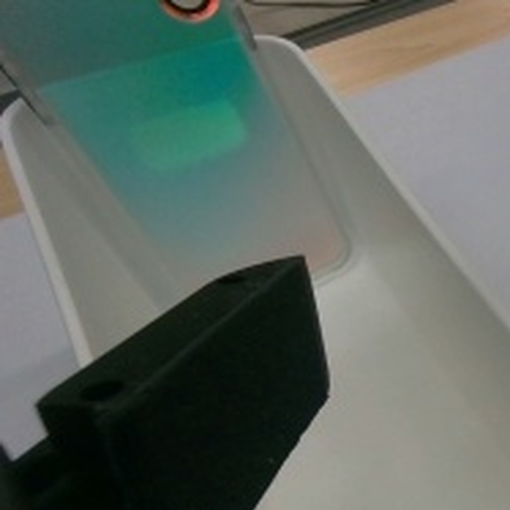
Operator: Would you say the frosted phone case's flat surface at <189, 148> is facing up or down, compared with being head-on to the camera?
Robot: Down.
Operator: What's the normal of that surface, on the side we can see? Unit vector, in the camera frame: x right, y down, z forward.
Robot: (0.16, 0.35, -0.92)
